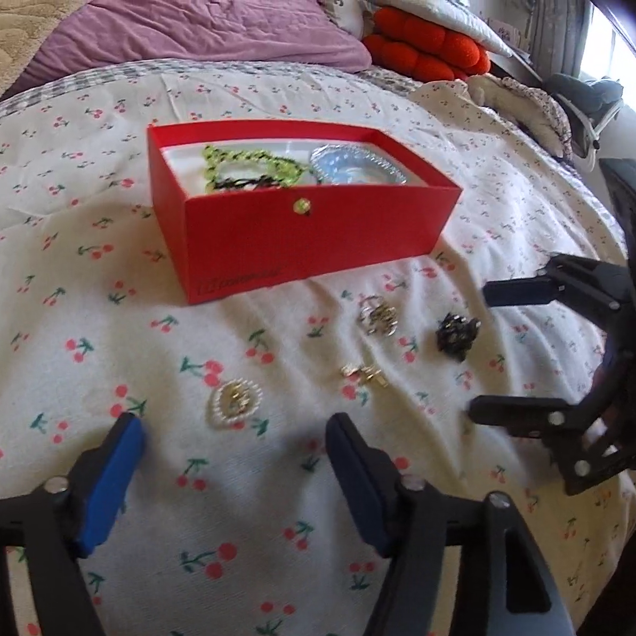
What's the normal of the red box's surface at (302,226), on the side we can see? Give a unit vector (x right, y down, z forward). x=0.48, y=0.74, z=-0.47
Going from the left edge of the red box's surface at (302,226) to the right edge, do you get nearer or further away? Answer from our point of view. further away
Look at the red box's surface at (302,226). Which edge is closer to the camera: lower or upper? upper
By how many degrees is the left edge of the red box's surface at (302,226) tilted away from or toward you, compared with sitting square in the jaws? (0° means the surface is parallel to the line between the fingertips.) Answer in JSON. {"direction": "toward", "degrees": 20}
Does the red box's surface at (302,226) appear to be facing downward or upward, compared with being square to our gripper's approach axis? down
